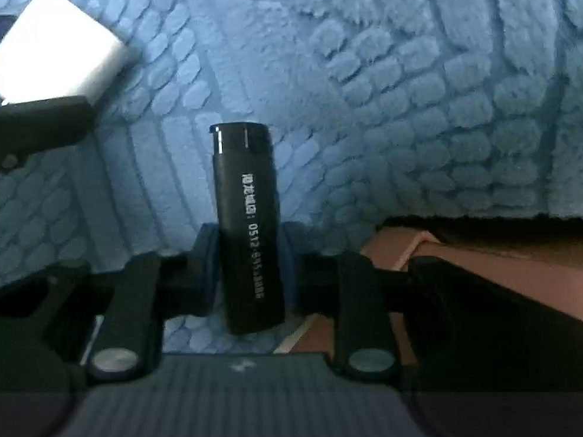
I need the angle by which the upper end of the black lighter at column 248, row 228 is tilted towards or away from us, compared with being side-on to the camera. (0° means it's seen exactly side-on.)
10° towards
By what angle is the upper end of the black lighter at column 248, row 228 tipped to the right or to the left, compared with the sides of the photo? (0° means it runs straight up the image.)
4° left
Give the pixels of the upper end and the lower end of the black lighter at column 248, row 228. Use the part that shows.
column 241, row 121 and column 255, row 334
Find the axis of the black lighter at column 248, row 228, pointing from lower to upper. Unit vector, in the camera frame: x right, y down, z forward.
(-0.06, -0.99, -0.14)
